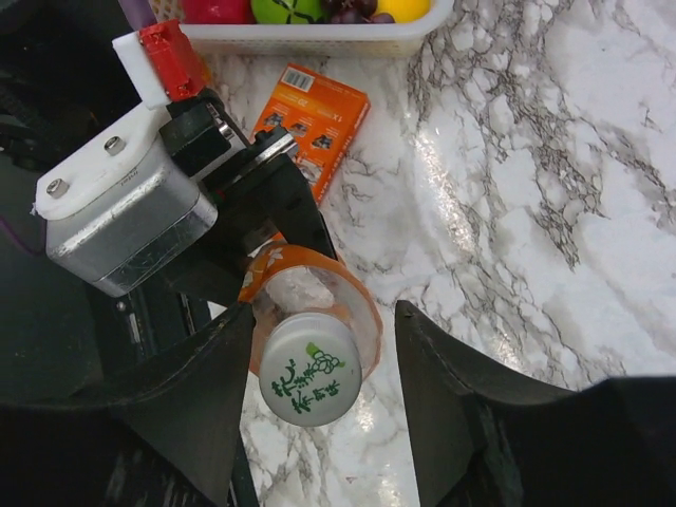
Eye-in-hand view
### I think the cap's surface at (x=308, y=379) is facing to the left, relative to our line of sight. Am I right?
Yes

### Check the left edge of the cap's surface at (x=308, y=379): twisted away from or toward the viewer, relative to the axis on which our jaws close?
Away

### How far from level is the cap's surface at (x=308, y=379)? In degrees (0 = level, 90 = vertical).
7°

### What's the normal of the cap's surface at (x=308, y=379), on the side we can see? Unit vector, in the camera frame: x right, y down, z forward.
x=-0.16, y=0.00, z=-0.99

